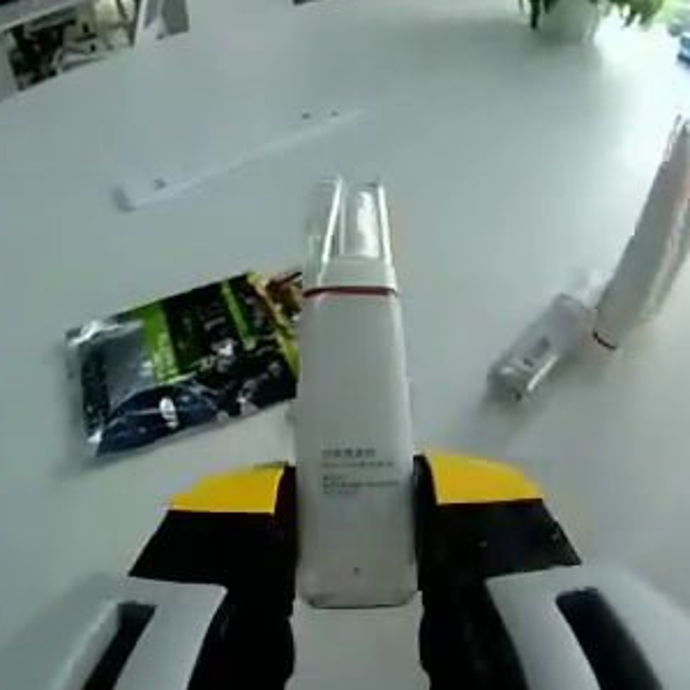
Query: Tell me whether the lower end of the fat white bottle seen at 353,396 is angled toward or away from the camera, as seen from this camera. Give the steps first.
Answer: Ends: lower 358,607; upper 347,180
Axis, upper to lower (right, down, forward): (0.01, 0.90, -0.43)
Result: Toward the camera.
